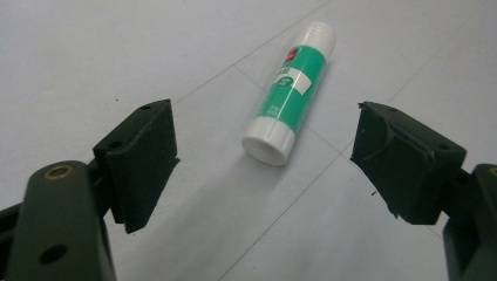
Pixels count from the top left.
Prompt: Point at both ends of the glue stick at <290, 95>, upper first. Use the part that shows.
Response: <327, 24> and <258, 159>

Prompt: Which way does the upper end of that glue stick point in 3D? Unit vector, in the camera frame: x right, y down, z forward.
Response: [0.44, -0.79, 0.42]

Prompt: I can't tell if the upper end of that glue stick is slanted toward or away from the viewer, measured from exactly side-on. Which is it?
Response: Away.

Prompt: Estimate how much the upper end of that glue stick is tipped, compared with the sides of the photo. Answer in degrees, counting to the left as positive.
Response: -27

